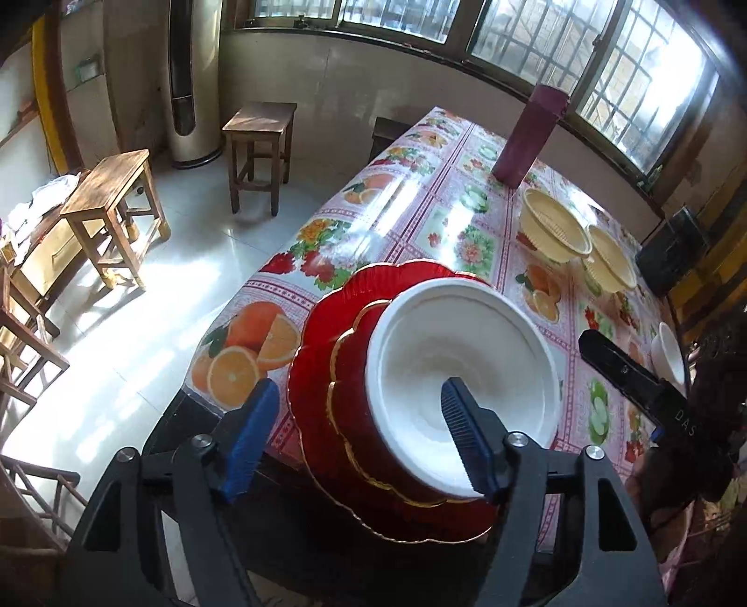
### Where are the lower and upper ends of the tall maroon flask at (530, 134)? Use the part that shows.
(501, 182) and (556, 86)

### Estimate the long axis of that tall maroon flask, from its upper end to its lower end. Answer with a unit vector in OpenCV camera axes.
x=-0.22, y=0.51, z=0.83

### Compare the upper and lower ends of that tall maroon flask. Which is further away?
lower

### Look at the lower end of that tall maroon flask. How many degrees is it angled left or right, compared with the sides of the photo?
left by 29 degrees

